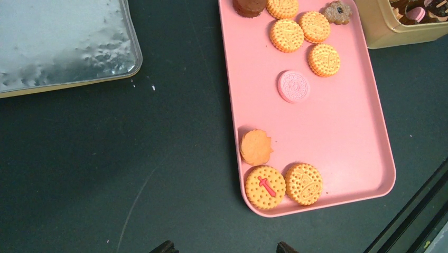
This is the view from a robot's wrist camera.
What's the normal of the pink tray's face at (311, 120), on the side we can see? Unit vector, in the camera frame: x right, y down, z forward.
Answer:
[0.24, -0.19, -0.95]
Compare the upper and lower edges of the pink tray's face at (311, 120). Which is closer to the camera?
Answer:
The lower edge
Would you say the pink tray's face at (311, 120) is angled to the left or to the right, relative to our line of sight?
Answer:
To the right
